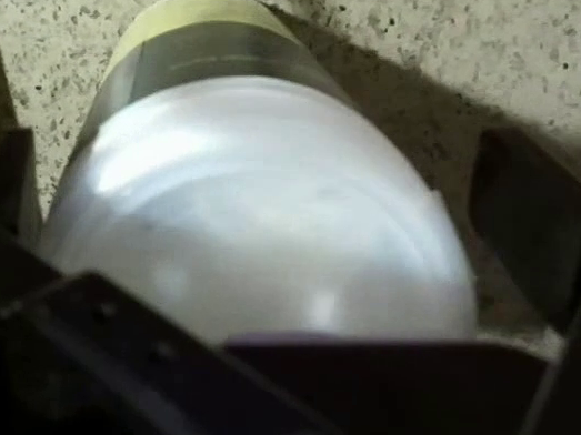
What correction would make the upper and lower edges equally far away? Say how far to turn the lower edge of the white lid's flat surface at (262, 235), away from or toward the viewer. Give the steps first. Normal (right, down, forward): x=0.17, y=0.11, z=-0.98
Result: Turn it toward the viewer by 8 deg.
